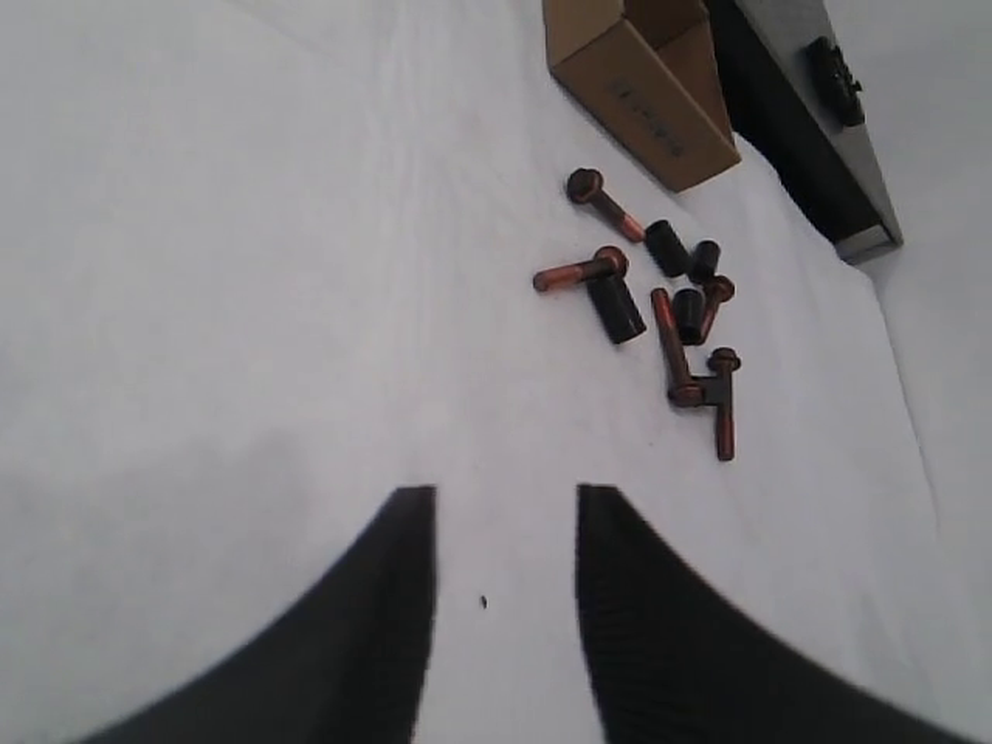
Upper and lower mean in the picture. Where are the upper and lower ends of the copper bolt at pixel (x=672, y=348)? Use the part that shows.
(x=656, y=288) and (x=688, y=408)

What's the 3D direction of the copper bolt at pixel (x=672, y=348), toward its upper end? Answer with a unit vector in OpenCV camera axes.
(-0.09, -0.85, 0.52)

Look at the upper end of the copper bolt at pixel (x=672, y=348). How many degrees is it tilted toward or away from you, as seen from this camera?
31° away

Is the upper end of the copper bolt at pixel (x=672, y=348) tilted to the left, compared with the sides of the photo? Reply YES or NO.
YES

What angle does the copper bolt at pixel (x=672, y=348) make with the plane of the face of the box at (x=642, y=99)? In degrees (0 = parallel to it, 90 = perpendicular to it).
83°

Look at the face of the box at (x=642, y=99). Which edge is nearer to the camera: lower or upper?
upper

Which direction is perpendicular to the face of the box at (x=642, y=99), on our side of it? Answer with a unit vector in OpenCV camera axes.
(-0.04, 0.85, -0.52)

